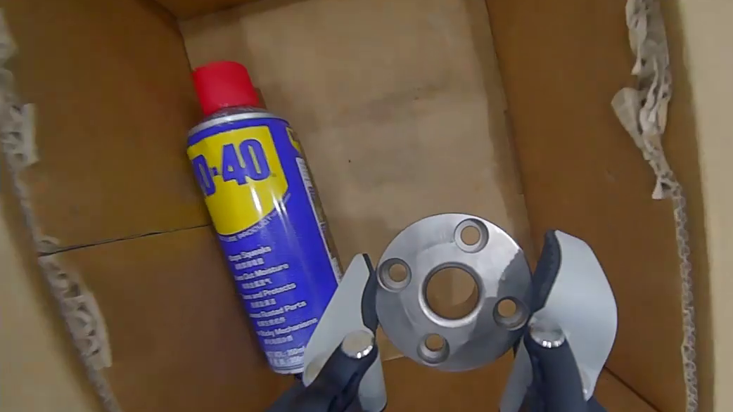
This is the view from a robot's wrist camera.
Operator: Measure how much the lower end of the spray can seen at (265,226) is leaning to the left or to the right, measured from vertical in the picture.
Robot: 14 degrees to the right
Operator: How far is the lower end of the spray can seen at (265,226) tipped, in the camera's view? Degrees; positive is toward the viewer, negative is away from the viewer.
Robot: 1
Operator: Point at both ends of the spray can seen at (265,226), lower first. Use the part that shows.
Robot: (304,370) and (226,61)
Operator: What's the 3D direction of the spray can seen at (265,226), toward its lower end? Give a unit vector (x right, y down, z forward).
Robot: [0.19, 0.98, -0.02]
